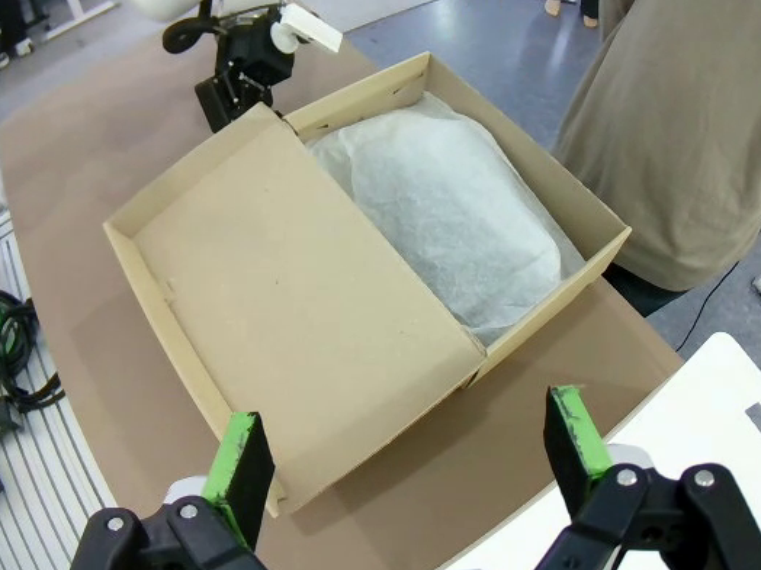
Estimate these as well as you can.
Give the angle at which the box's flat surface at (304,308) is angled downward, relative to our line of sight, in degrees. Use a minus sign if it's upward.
-13
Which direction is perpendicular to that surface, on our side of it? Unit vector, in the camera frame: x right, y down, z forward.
(-0.24, -0.25, -0.94)
